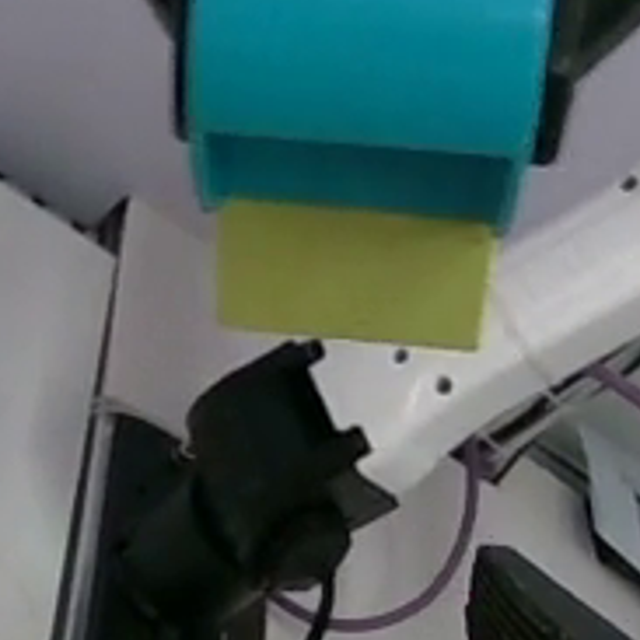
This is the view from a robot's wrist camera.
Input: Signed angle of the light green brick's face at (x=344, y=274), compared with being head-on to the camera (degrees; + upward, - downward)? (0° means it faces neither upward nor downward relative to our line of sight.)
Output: -41
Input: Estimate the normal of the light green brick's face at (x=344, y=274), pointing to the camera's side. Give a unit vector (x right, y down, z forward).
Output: (-0.05, 0.68, -0.73)
